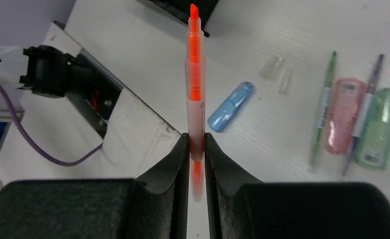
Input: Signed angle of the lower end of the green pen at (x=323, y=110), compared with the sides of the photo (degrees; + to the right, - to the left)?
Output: -11
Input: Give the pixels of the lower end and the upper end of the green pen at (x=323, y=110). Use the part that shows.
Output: (x=311, y=168) and (x=334, y=51)
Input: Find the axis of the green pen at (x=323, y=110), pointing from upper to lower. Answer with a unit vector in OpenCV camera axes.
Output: [-0.20, 0.98, 0.08]
